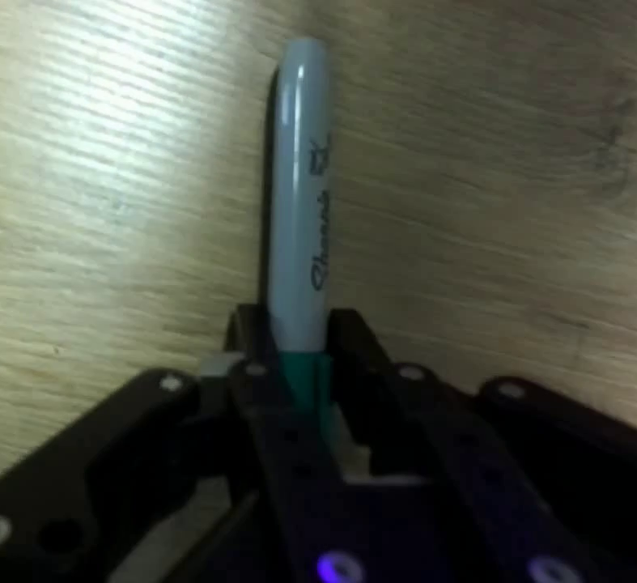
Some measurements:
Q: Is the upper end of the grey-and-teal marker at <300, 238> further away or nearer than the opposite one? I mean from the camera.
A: further away
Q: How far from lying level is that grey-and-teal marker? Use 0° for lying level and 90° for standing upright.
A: 5 degrees
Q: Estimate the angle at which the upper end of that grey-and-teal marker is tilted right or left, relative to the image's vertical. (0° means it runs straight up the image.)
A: 0 degrees
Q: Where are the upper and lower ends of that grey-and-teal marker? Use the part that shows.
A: <299, 38> and <300, 426>
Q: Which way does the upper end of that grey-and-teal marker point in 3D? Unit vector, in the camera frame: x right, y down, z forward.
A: (0.00, -1.00, 0.09)
